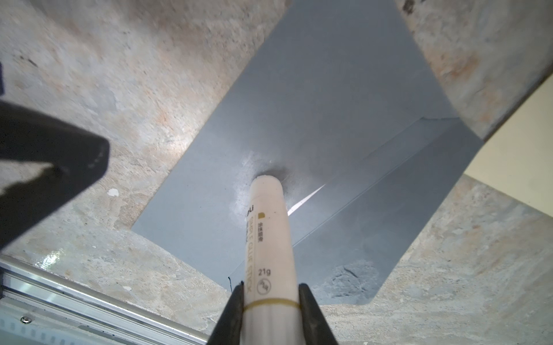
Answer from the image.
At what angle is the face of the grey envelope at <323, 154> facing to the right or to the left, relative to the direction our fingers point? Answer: 3° left
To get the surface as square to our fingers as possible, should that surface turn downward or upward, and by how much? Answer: Turn it 2° up
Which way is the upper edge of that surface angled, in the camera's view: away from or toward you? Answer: Toward
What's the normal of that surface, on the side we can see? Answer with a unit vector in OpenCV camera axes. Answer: (0.00, 0.42, -0.91)
